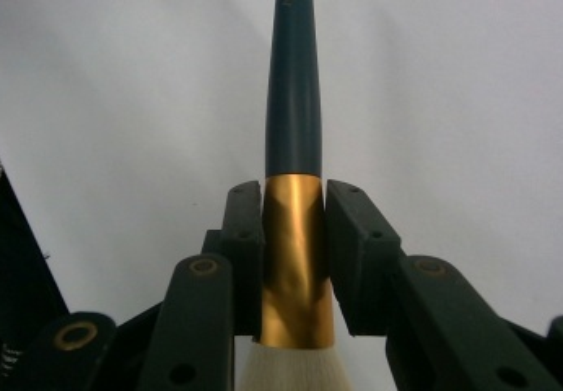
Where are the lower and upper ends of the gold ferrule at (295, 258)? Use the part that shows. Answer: (302, 348) and (289, 175)
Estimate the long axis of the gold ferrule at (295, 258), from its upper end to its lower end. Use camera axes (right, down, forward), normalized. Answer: x=0.07, y=0.98, z=-0.21
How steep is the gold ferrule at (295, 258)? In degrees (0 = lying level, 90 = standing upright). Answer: 4 degrees.
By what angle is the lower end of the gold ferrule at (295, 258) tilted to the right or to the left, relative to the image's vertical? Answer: 4 degrees to the right.
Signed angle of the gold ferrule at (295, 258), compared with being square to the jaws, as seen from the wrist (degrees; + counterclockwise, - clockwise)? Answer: 4
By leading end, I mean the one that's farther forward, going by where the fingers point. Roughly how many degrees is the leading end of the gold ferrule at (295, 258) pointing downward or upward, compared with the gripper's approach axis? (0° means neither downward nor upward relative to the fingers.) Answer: 60 degrees upward.
